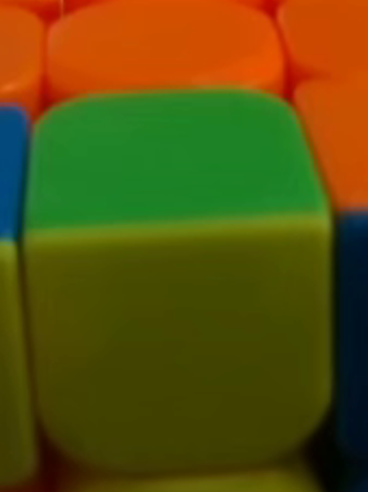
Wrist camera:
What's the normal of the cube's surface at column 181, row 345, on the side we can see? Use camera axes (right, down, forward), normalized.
(0.06, 0.54, -0.84)
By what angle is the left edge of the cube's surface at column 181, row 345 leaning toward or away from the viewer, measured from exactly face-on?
toward the viewer by 4 deg
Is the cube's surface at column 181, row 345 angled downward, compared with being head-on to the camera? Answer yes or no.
yes
